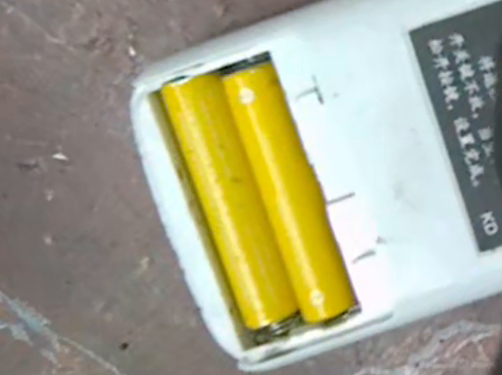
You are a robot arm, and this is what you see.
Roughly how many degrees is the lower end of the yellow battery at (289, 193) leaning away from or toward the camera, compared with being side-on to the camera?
Away by 7°
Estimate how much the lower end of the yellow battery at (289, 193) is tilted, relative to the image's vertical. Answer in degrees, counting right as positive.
20
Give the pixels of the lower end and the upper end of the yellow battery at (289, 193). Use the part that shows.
(334, 319) and (244, 67)
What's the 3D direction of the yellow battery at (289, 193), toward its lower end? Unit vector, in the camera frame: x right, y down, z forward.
x=0.36, y=0.93, z=0.11
